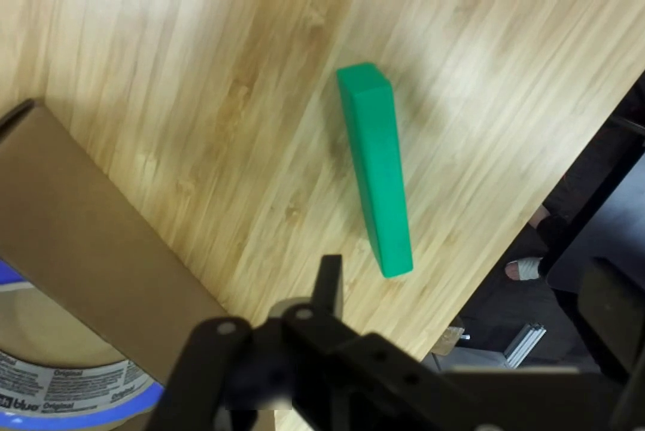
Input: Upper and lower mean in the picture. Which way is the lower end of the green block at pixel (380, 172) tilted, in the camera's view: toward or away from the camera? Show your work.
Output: Ends: lower (397, 275); upper (362, 63)
Axis, upper to lower (right, down, forward): [0.22, 0.78, 0.59]
Result: away from the camera
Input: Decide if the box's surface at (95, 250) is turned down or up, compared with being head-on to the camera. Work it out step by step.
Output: Normal (right, down, forward): [0.93, -0.30, -0.20]
Result: up
